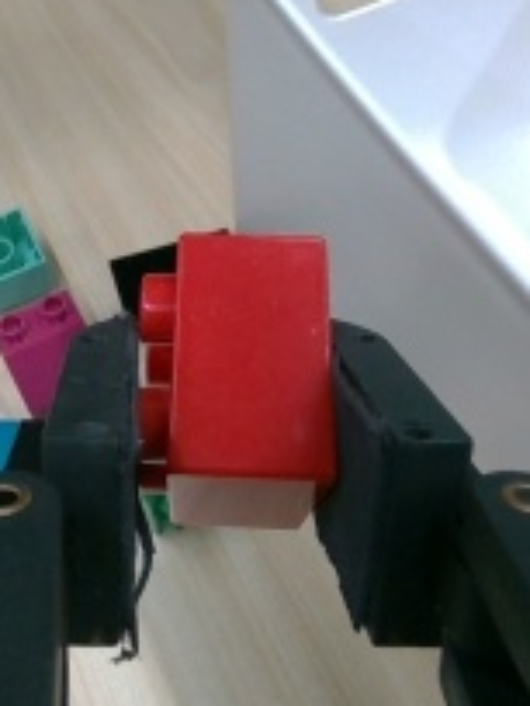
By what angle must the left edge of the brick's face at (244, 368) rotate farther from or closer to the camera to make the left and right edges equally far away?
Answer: Turn it 5 deg farther from the camera.
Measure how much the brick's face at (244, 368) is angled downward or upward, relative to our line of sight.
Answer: 23 deg up.
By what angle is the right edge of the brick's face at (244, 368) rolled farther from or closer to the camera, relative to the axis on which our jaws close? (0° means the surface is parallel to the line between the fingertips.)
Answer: 2 deg closer.
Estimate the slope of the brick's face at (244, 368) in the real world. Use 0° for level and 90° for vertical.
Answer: 7 deg.
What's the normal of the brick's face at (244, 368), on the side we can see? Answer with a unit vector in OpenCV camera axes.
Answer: [0.10, -0.42, -0.90]
